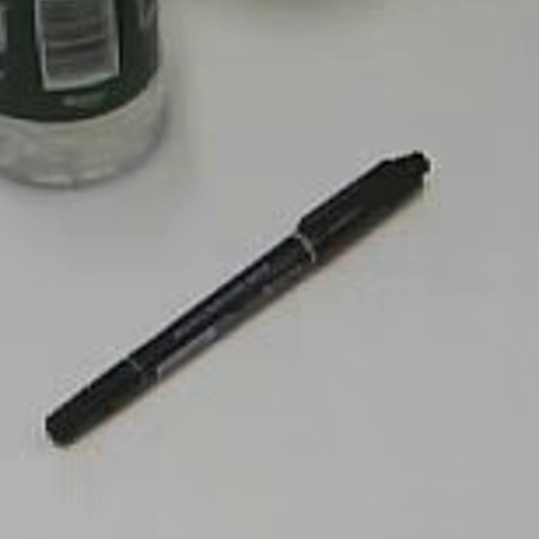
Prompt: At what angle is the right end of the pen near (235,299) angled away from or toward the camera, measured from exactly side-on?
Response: away by 28 deg

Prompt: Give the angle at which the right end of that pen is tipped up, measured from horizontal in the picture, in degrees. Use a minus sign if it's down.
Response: 37

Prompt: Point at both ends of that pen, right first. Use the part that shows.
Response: (425,157) and (50,438)

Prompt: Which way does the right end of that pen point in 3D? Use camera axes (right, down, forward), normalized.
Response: [0.70, -0.52, 0.49]

